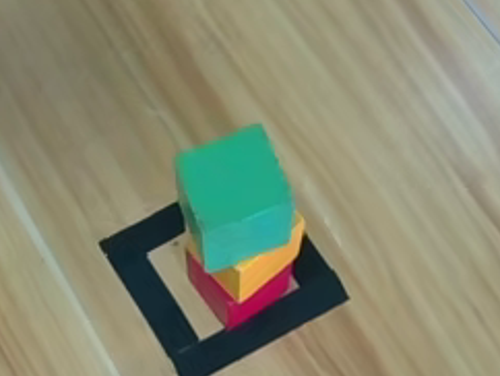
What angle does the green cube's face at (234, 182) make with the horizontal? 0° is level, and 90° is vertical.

2°

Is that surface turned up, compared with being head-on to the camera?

yes

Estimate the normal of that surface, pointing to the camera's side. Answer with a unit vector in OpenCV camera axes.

[-0.01, -0.48, -0.88]

